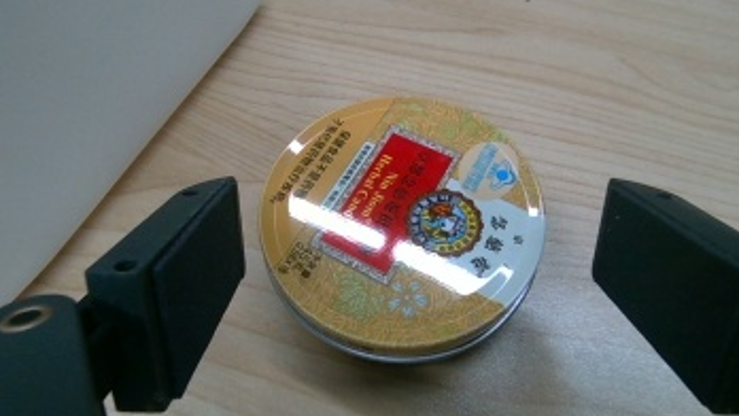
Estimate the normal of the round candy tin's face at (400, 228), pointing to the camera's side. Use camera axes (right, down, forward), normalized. x=-0.05, y=-0.48, z=-0.88
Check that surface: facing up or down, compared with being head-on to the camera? Up
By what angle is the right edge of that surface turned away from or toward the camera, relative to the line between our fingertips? Toward the camera by 2 deg
